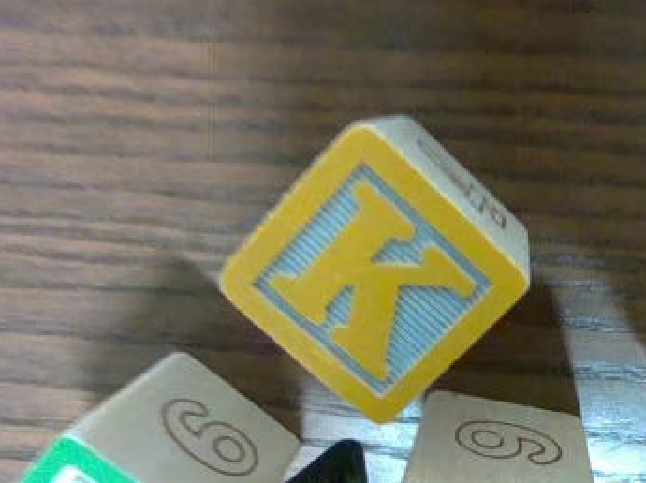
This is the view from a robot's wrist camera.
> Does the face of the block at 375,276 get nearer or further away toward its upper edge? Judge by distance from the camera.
nearer
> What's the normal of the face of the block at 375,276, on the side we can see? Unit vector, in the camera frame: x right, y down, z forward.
[-0.29, 0.21, -0.94]
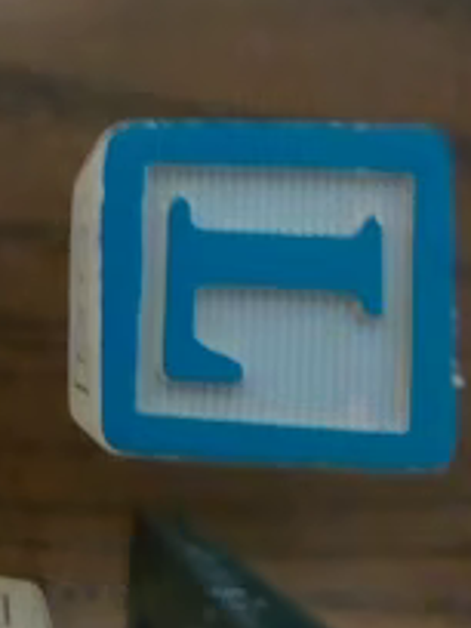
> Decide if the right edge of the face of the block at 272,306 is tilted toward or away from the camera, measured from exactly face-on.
away
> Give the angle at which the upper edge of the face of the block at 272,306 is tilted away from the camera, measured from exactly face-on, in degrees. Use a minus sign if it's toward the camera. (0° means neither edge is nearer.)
2
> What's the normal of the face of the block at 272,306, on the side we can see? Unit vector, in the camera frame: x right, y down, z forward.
[0.23, -0.02, -0.97]
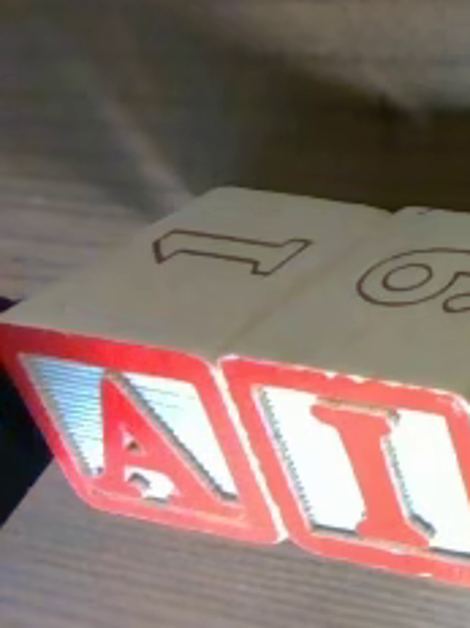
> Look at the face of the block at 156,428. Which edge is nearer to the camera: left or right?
right
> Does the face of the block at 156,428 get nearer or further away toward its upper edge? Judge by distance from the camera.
nearer
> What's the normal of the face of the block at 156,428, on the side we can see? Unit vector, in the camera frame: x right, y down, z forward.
[-0.66, 0.53, -0.53]
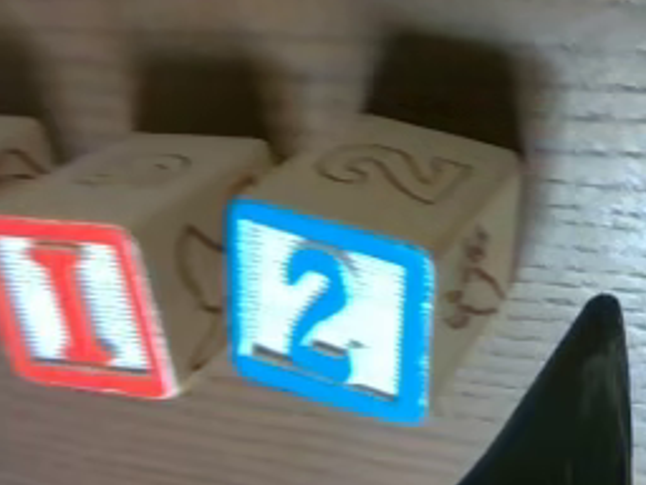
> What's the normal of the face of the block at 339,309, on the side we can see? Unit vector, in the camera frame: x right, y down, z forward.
[-0.55, 0.46, -0.69]
